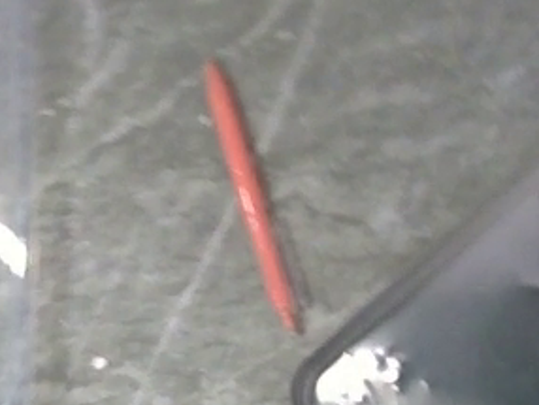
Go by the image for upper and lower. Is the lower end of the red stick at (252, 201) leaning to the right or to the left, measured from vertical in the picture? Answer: Right
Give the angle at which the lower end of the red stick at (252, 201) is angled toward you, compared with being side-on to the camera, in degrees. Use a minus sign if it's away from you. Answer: 24
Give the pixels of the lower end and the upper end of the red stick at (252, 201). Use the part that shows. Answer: (292, 336) and (210, 60)
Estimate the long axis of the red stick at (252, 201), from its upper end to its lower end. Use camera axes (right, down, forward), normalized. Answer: x=0.28, y=0.87, z=-0.40
